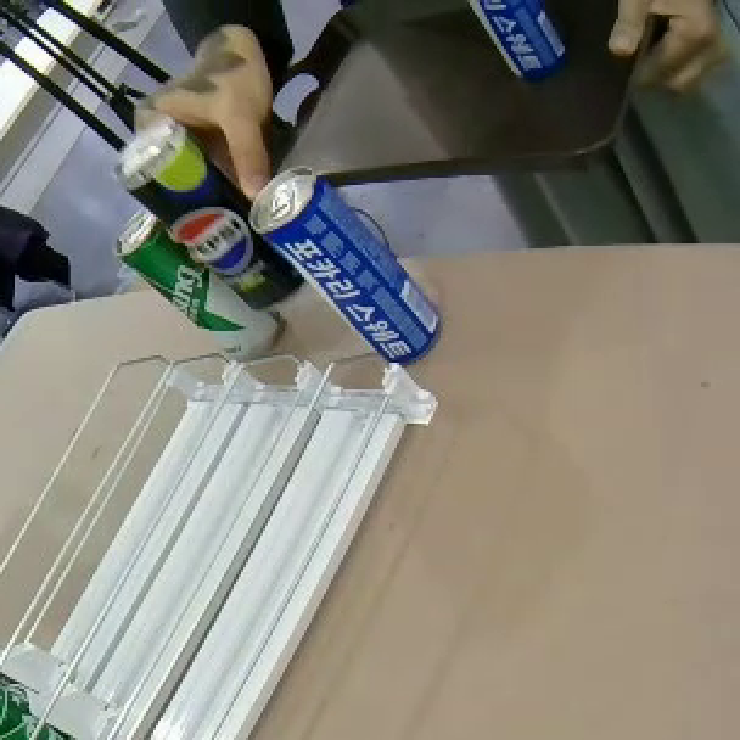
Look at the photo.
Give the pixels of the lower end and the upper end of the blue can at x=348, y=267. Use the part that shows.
x=426, y=352 and x=266, y=185

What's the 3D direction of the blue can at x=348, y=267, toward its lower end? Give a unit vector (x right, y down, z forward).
(0.59, 0.60, 0.54)

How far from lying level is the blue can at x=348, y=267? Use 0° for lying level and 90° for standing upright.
86 degrees.

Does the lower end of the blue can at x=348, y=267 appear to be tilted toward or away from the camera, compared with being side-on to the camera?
Away from the camera.

